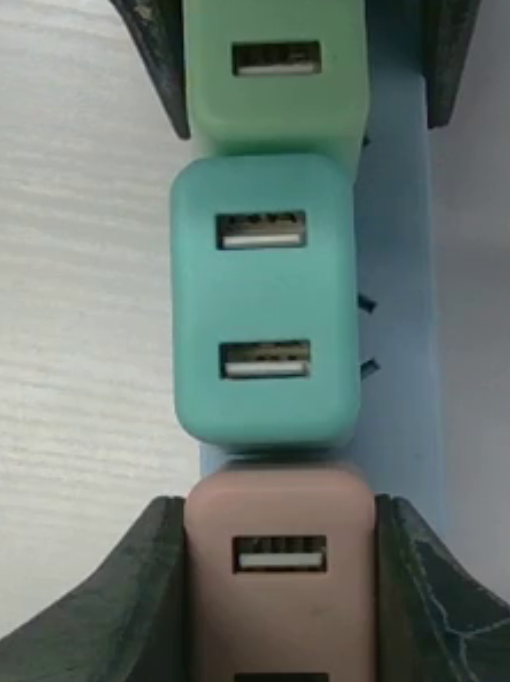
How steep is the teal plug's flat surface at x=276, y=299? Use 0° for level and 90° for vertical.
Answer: 7 degrees
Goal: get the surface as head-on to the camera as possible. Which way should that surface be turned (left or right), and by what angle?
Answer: 0 degrees
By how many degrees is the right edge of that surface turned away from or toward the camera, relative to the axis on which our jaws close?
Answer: 1 degree away from the camera
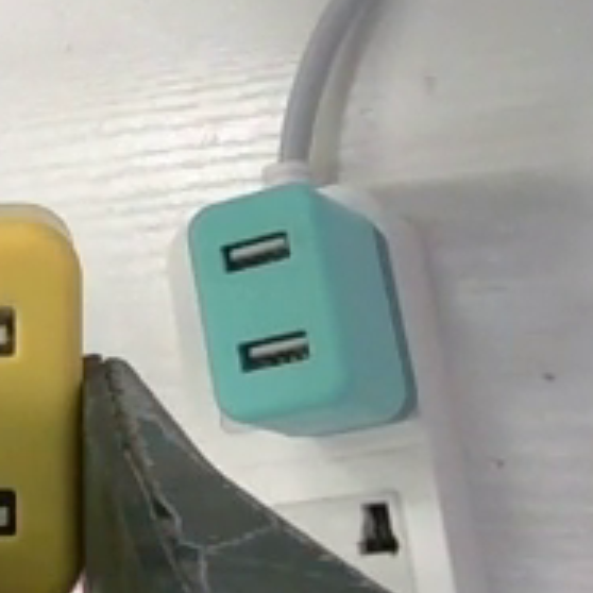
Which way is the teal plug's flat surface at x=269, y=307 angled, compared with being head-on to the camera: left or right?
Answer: left
